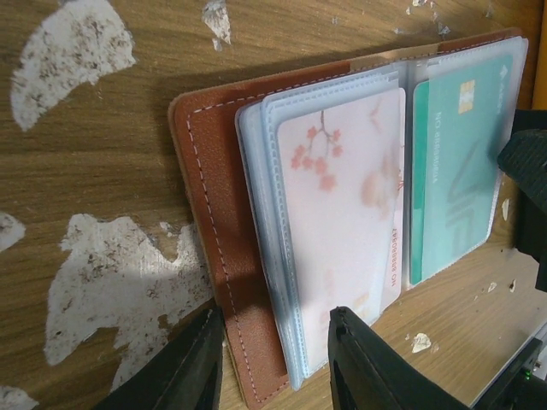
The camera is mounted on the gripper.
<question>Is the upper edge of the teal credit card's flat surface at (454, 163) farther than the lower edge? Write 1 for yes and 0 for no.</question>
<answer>0</answer>
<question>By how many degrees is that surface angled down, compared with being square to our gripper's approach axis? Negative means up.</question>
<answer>-2</answer>
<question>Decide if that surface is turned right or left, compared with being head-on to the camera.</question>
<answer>right</answer>
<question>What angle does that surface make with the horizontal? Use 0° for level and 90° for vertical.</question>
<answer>9 degrees</answer>
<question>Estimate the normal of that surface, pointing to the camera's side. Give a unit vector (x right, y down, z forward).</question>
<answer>(0.50, 0.33, -0.80)</answer>
